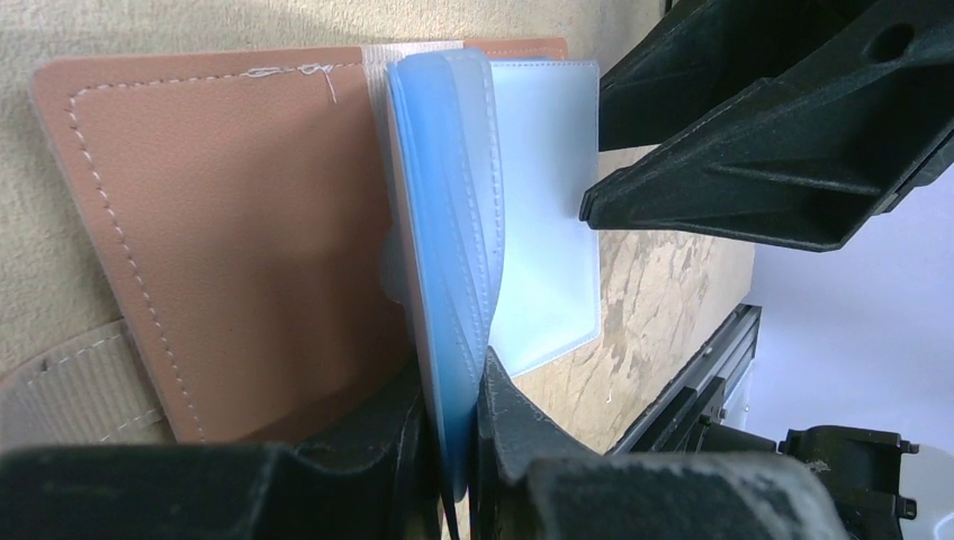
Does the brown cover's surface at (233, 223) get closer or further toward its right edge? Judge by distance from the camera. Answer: Further.
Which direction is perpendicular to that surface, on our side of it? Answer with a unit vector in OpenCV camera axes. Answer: x=0.73, y=0.16, z=-0.66
